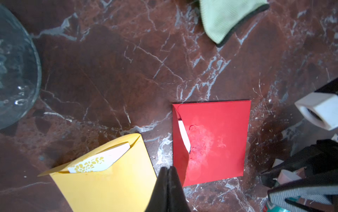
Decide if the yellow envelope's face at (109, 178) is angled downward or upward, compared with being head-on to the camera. downward
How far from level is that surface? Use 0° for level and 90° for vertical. 3 degrees
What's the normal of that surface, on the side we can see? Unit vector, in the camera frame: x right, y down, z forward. x=0.18, y=0.22, z=-0.96
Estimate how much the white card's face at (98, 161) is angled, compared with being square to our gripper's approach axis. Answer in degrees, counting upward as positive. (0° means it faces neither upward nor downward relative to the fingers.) 14
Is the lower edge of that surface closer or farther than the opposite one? farther
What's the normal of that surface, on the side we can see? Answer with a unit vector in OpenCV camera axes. x=0.18, y=0.22, z=-0.96
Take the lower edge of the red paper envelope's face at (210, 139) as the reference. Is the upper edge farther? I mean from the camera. no
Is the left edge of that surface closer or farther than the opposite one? closer
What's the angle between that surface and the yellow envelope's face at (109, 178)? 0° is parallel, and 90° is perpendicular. 3 degrees
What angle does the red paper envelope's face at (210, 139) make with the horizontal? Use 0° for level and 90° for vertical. 1 degree
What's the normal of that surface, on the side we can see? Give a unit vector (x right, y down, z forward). x=0.19, y=0.17, z=-0.97
